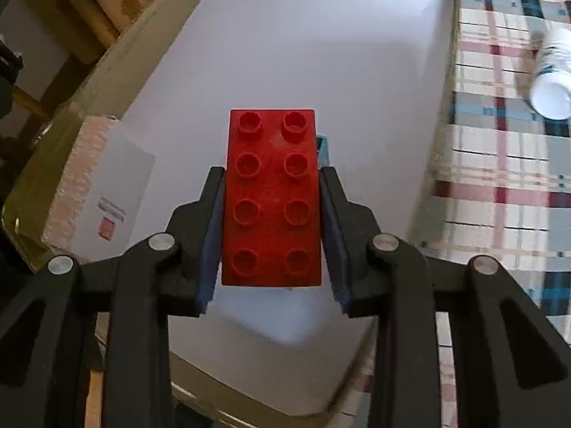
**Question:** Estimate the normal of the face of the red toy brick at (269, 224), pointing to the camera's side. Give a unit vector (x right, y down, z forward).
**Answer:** [-0.04, -0.15, -0.99]

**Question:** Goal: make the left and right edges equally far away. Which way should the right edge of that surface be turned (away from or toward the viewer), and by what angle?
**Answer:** Turn it 5 degrees away from the viewer.

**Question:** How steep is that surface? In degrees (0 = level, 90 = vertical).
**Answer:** 12 degrees.

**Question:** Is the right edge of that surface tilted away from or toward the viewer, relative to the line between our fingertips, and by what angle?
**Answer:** 5 degrees toward.

